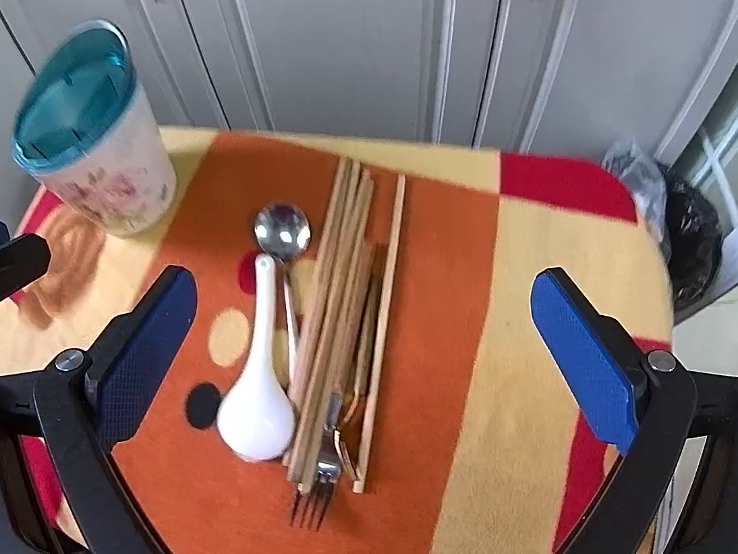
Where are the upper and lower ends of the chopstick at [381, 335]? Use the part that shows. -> [401, 174] and [357, 493]
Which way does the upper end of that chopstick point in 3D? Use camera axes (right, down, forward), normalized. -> (0.13, -0.92, 0.36)
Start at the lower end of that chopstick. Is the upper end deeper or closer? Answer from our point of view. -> deeper
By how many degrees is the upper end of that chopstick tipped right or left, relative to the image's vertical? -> right by 8°
